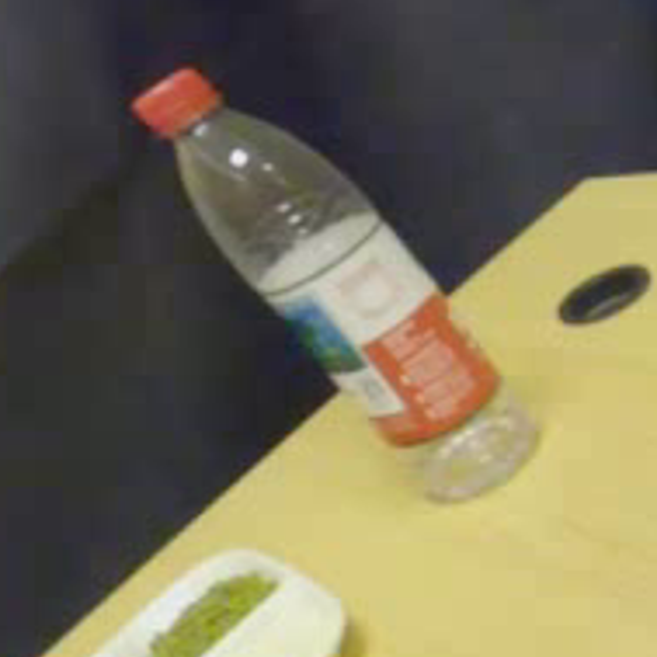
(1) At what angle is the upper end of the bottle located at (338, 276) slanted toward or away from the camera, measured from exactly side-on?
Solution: toward by 7°
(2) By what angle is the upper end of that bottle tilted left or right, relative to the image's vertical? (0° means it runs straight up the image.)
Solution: left by 40°
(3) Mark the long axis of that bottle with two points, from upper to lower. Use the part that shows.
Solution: (159, 82) and (494, 486)
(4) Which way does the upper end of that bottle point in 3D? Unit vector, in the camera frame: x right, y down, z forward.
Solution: [-0.56, -0.82, -0.15]
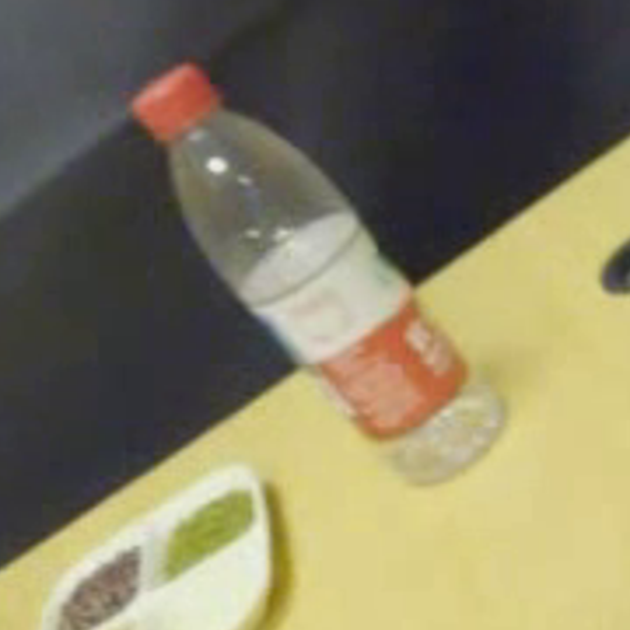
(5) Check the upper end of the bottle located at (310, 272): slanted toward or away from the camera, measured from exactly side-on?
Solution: toward
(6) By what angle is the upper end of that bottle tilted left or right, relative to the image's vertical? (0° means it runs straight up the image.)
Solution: left by 40°
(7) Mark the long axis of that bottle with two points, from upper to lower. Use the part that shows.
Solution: (154, 81) and (471, 460)
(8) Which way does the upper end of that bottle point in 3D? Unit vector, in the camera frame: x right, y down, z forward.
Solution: [-0.57, -0.77, -0.28]
